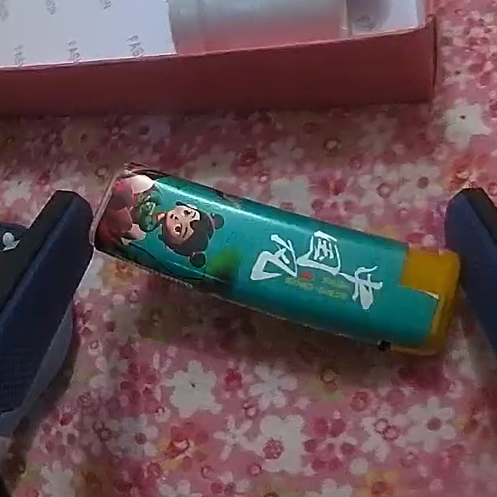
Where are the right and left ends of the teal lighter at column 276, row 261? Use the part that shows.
column 453, row 308 and column 102, row 198
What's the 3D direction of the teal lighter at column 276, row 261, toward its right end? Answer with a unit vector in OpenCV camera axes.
(0.93, 0.31, -0.17)
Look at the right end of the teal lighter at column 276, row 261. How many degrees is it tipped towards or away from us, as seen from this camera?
Towards by 7°
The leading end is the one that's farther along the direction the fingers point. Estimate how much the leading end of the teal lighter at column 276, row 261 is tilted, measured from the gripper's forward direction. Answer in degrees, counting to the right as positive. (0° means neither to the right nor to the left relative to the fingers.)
-73
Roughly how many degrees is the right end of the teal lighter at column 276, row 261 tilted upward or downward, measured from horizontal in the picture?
Down by 17°
